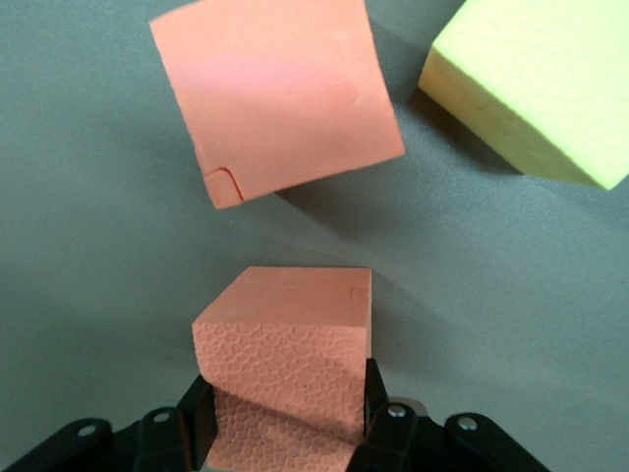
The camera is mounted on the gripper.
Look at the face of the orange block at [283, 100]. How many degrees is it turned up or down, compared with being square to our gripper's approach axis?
6 degrees down
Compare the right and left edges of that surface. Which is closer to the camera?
right
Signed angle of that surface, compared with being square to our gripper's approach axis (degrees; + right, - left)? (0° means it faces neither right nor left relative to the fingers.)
-10
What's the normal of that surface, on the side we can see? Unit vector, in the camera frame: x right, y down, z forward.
(-0.18, 0.22, -0.96)
